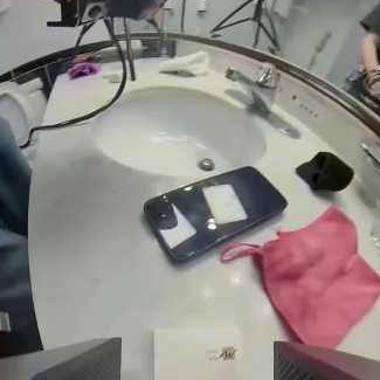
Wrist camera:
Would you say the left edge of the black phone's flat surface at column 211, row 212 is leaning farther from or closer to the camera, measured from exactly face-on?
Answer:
Closer.
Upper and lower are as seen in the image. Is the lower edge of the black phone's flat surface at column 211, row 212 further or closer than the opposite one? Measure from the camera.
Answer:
Closer.
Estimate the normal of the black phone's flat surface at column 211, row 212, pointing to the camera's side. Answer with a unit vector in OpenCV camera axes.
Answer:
x=0.07, y=-0.69, z=-0.72
